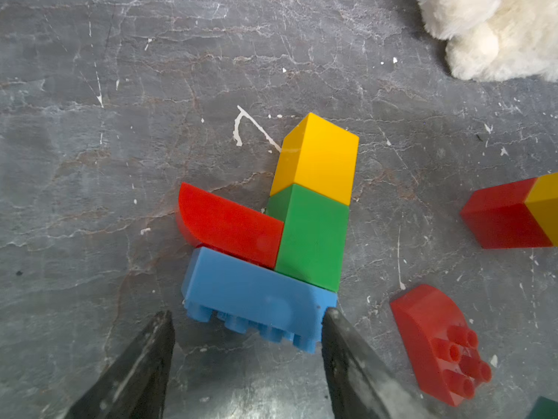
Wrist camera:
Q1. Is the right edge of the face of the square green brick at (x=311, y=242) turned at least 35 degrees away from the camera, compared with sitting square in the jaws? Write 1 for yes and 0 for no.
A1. 0

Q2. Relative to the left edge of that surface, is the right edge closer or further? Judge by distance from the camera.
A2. Further

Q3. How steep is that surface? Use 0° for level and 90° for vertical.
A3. 1 degree

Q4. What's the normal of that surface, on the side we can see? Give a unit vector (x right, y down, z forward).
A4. [0.41, -0.17, -0.90]

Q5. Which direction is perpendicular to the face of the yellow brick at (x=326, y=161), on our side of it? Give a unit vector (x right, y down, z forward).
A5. [0.40, -0.16, -0.90]

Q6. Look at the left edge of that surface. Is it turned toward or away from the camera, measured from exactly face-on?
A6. Toward the camera

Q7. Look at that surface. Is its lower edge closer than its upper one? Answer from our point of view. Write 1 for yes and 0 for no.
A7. 1

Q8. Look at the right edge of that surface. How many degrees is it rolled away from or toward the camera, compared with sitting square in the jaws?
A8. Away from the camera by 17 degrees

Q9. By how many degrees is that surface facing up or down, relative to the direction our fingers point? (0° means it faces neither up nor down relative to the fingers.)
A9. Up by 41 degrees

